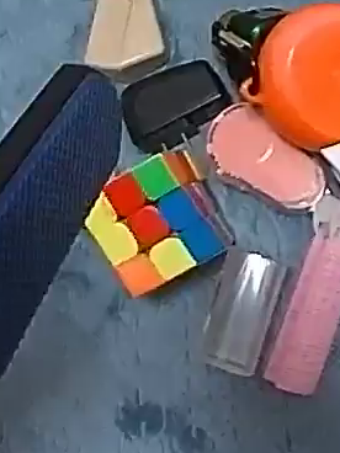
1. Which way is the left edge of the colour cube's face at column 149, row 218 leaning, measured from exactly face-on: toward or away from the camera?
away
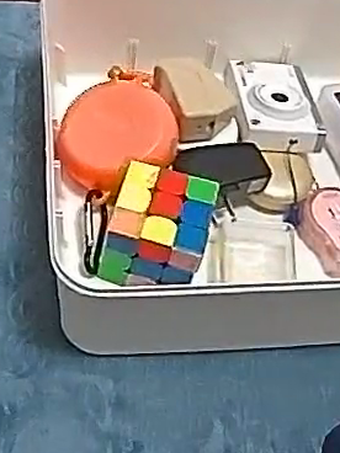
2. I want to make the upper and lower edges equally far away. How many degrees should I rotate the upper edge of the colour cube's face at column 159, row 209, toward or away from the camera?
turn it 37 degrees toward the camera
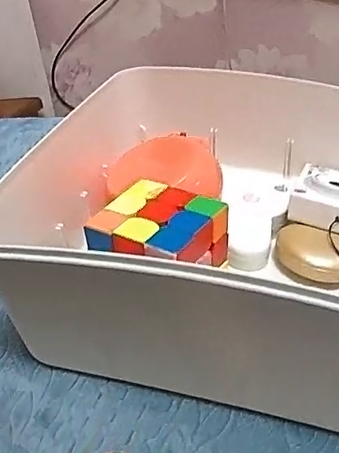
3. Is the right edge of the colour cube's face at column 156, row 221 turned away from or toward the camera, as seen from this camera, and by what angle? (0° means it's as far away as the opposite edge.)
6 degrees toward
